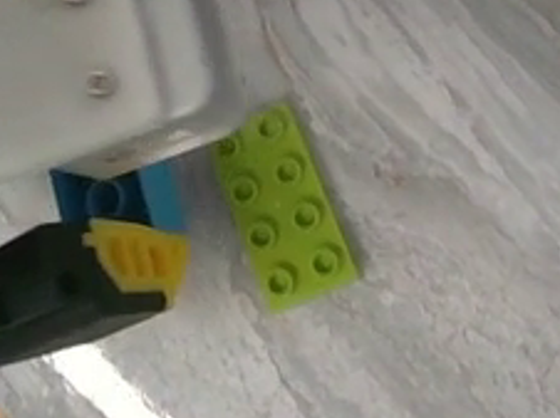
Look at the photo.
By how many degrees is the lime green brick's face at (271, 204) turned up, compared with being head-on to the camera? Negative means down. 6
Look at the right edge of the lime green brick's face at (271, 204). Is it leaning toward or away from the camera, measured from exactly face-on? toward the camera
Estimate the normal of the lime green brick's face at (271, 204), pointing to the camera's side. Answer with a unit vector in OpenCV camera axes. x=-0.25, y=-0.10, z=-0.96
